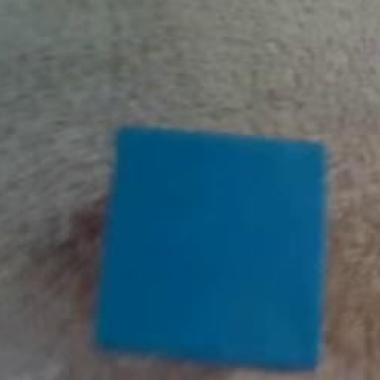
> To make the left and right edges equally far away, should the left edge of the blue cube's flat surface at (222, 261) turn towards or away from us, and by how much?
Turn it away from us by 5 degrees
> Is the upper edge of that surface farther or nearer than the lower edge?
Farther
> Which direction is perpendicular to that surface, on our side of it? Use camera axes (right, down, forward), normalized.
x=0.05, y=-0.25, z=-0.97
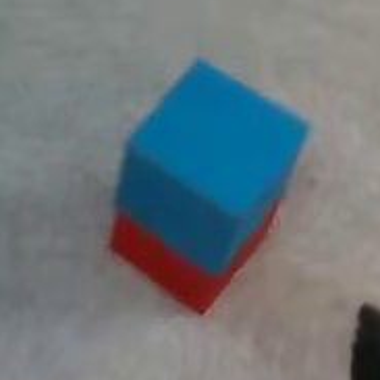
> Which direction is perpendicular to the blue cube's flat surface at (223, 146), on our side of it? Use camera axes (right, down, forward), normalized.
x=0.15, y=-0.50, z=-0.85
